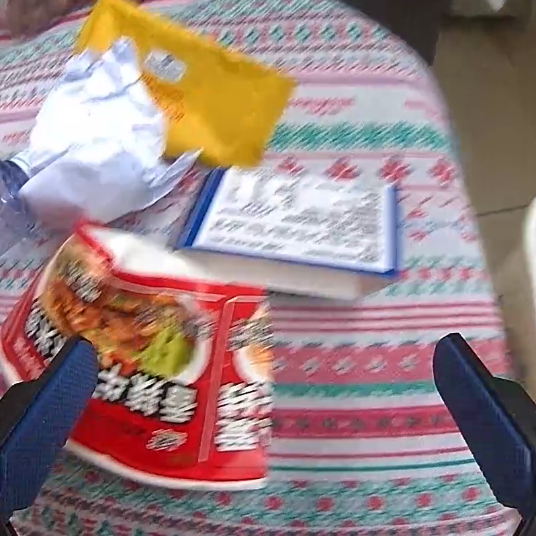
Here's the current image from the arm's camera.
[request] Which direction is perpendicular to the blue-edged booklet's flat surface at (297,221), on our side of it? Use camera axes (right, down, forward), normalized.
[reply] (-0.03, -0.64, -0.77)
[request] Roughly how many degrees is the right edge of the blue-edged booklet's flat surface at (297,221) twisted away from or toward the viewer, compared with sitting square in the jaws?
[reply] Toward by 2 degrees.
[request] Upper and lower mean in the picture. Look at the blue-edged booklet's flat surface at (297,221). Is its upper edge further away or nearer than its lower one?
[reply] Further away.
